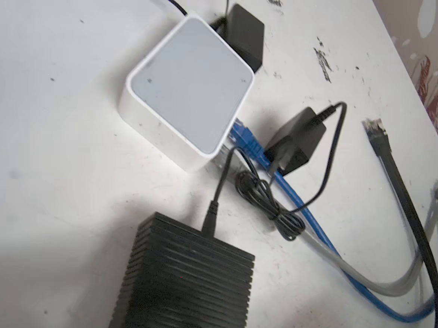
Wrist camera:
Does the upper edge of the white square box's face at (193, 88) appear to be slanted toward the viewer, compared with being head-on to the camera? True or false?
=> False
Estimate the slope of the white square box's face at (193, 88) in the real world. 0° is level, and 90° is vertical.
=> 0 degrees
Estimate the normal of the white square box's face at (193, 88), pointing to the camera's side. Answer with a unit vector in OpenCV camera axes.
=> [0.56, -0.43, -0.71]
